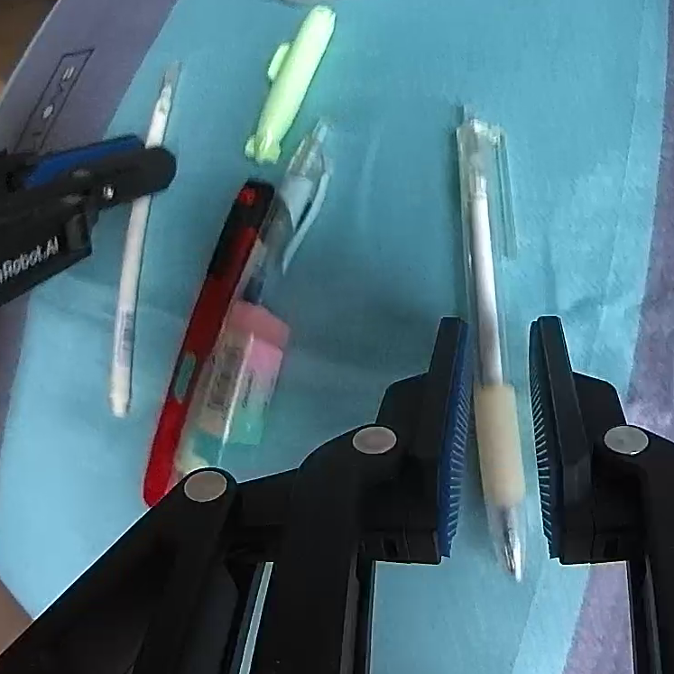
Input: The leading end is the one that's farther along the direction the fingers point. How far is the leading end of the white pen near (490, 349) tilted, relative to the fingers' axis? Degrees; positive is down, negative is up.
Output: -45
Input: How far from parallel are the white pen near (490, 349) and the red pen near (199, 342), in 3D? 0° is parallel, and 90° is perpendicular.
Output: 23 degrees
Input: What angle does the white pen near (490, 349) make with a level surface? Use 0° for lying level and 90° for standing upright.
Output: 2 degrees
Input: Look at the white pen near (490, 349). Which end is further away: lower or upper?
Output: upper
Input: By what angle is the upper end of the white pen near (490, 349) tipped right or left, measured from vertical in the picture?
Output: 5 degrees left
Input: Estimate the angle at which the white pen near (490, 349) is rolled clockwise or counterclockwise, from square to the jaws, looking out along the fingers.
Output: 8 degrees counterclockwise
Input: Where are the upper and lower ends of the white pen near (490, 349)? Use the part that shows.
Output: (469, 116) and (514, 579)
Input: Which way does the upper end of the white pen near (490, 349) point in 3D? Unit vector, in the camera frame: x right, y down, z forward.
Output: [0.02, -0.97, 0.26]
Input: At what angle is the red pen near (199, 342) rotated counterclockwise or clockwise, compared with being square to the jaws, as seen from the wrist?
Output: 21 degrees clockwise
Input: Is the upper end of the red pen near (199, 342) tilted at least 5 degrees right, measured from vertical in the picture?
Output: yes
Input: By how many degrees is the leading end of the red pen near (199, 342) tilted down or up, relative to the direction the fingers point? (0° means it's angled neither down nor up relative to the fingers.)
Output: 51 degrees up
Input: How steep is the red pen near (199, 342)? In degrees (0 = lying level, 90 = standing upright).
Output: 0 degrees
